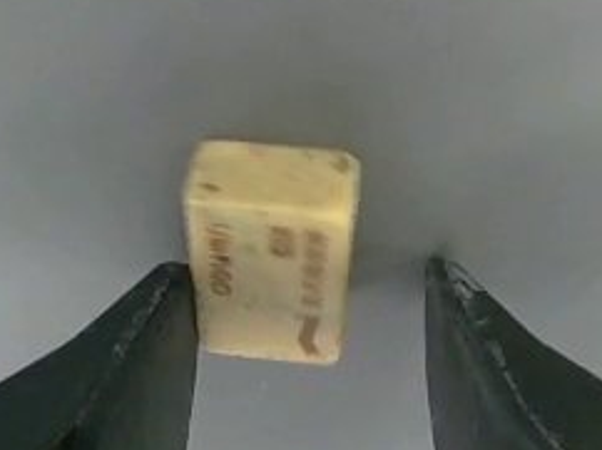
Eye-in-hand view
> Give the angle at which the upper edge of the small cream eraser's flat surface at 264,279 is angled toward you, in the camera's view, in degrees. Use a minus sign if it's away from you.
48
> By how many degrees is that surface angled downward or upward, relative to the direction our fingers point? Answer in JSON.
{"direction": "up", "degrees": 9}
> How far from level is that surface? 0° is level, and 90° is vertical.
3 degrees.
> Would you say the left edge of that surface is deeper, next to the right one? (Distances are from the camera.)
Yes.
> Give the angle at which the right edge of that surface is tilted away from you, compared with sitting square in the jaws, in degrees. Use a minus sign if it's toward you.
-7
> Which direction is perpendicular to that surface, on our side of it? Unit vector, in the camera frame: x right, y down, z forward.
x=-0.13, y=0.69, z=-0.71
